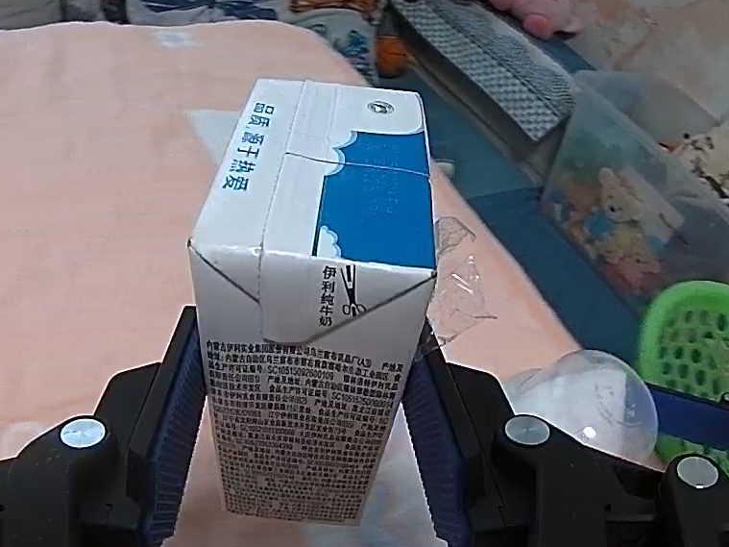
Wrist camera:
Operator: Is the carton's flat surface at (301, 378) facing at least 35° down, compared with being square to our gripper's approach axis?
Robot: No.
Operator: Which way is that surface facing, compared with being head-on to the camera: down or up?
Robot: Down.
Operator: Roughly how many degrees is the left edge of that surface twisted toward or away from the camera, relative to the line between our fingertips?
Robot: 6° away from the camera.
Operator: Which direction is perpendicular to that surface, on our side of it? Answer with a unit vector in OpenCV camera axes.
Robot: (-0.01, 0.66, -0.75)
